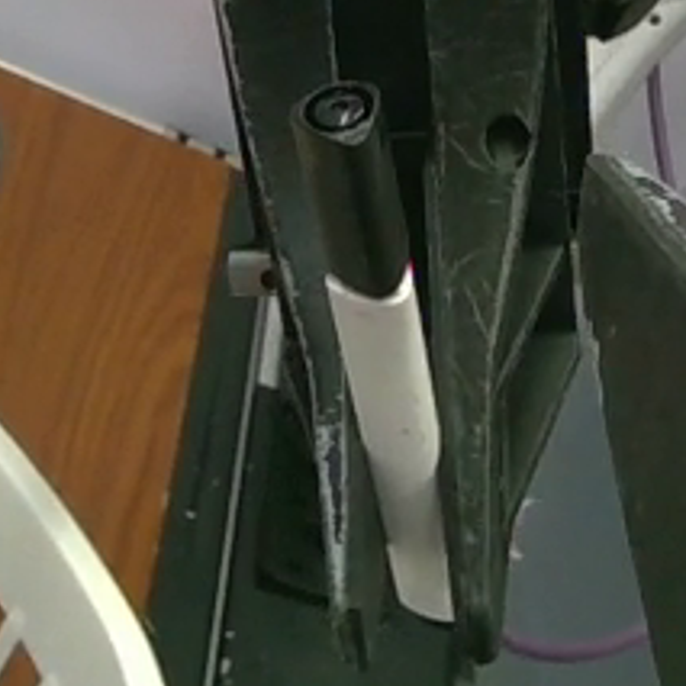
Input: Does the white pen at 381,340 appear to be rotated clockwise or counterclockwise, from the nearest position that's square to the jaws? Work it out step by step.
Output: Ends: upper 334,85; lower 432,623
Axis, lower to upper (right, down, forward): (-0.14, -0.66, -0.74)
Fingers: (-0.01, -0.90, 0.43)
Result: Counterclockwise
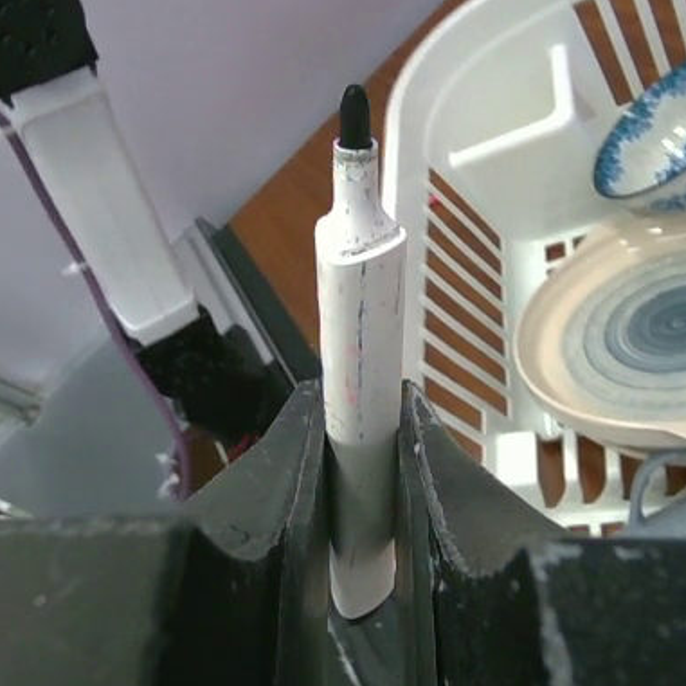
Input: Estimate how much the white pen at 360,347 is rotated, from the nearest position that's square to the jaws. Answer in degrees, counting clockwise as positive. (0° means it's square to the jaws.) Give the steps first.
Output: Ends: upper 359,85; lower 362,618
Axis, lower to upper (right, down, forward): (-0.02, -0.83, -0.56)
Fingers: (0.03, -0.80, 0.60)
Result: 0
